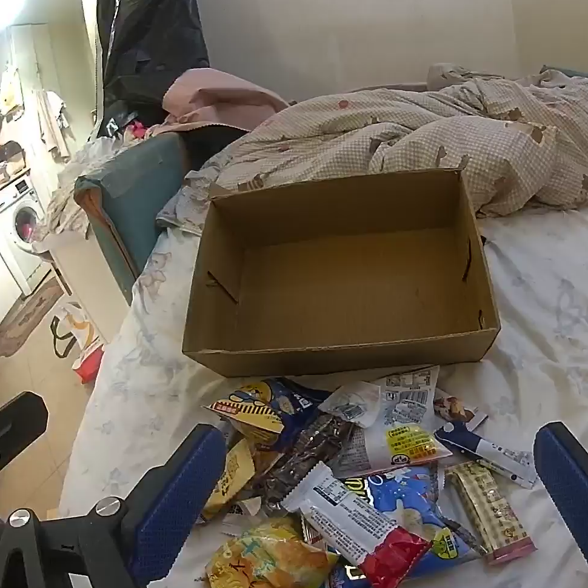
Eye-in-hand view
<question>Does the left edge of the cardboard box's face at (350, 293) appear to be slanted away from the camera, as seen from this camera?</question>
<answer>yes</answer>
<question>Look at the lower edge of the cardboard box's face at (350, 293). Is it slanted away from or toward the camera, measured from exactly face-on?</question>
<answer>toward</answer>
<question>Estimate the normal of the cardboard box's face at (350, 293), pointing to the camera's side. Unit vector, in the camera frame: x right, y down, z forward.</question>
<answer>[-0.28, -0.47, -0.84]</answer>
